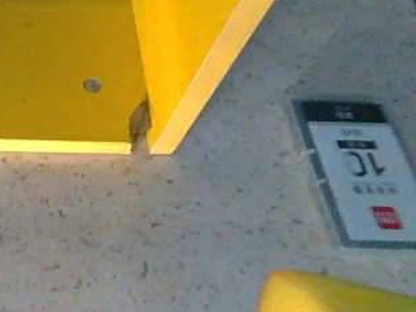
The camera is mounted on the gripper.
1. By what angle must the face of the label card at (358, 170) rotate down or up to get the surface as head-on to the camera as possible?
Turn it down by 32°
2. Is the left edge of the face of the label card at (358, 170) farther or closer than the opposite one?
Closer
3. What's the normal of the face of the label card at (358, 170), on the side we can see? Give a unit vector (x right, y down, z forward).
(0.28, -0.48, -0.83)
